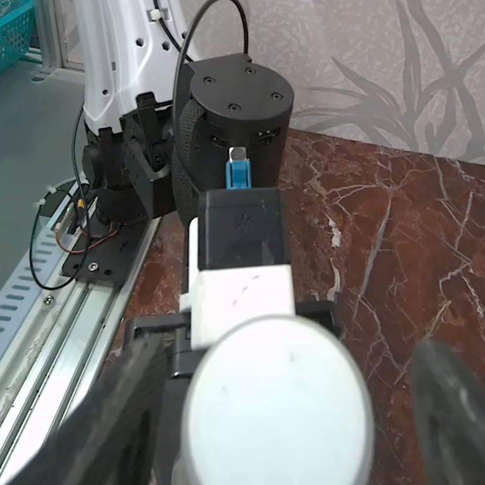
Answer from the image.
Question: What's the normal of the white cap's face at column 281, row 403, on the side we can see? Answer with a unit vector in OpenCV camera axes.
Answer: x=-0.02, y=-0.56, z=-0.83

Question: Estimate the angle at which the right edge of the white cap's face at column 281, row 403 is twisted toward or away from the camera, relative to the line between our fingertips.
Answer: away from the camera by 3°

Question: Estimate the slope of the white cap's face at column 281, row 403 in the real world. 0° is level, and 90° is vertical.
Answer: 9°

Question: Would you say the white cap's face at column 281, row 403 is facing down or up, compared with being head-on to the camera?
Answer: up

